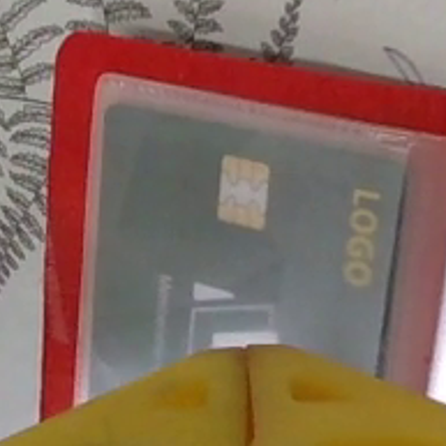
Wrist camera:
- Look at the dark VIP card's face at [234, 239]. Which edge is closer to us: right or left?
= The right edge
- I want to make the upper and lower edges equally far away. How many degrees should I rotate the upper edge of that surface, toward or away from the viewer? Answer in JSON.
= {"turn": "away", "degrees": 18}
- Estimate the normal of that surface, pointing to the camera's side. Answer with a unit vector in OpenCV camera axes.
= (-0.49, 0.25, -0.84)
